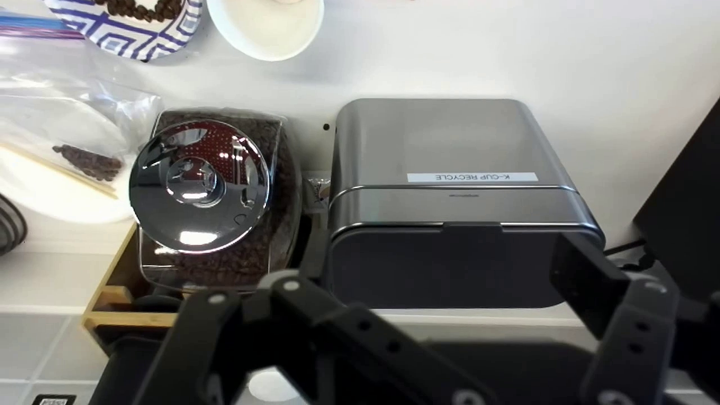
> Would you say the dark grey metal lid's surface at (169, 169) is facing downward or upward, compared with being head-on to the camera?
Upward.
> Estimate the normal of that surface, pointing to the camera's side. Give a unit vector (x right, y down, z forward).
(0.17, -0.13, -0.98)
